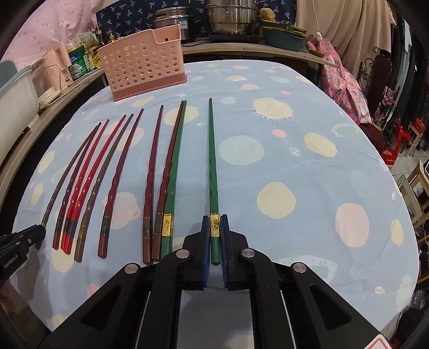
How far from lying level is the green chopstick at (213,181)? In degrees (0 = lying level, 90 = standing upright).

2 degrees

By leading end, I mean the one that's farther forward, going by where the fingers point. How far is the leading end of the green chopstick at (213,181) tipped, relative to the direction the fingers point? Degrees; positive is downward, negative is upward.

-37

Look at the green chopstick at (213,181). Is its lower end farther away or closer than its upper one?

closer

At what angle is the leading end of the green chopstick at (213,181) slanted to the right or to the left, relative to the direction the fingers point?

to the left by 3 degrees

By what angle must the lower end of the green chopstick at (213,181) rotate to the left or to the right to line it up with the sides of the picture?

turn it to the left by 2 degrees

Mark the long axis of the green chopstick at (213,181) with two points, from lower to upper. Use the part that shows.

(216,265) and (210,98)

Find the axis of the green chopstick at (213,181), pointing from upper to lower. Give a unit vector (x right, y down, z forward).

[0.03, 0.76, -0.65]

